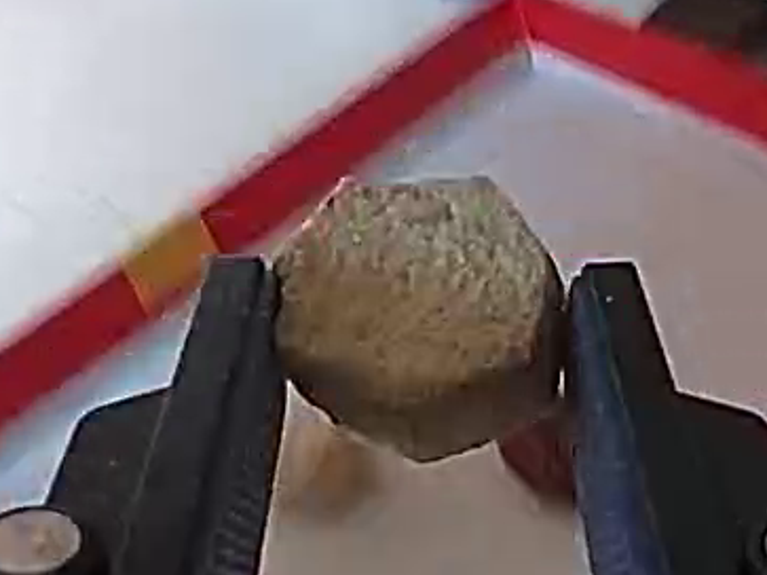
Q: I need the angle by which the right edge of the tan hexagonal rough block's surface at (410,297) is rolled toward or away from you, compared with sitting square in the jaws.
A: 8 degrees toward
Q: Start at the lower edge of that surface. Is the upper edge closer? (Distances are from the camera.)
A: no
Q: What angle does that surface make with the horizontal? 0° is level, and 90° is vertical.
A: 20 degrees
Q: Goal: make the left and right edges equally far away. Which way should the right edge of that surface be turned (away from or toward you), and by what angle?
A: turn it 9 degrees away from me
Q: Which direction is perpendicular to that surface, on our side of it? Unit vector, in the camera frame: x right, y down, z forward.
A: x=-0.16, y=-0.42, z=-0.90
